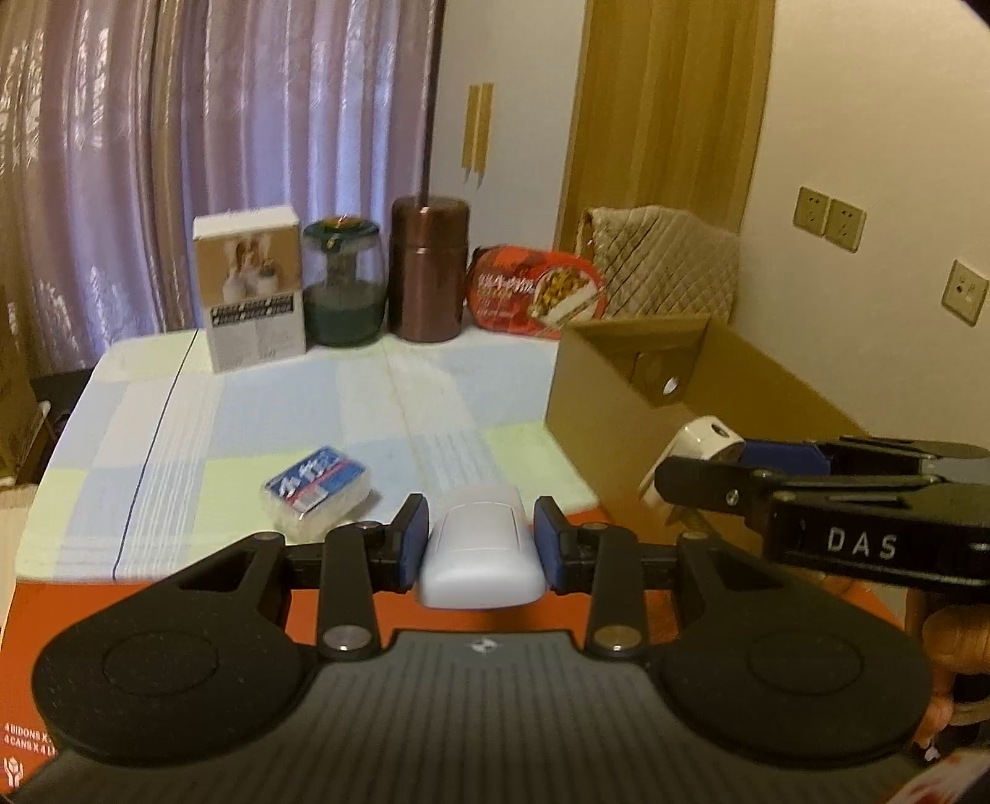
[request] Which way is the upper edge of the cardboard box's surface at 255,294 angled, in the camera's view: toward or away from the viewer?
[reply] toward
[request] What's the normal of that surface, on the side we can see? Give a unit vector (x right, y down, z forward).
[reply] [0.55, 0.52, -0.65]
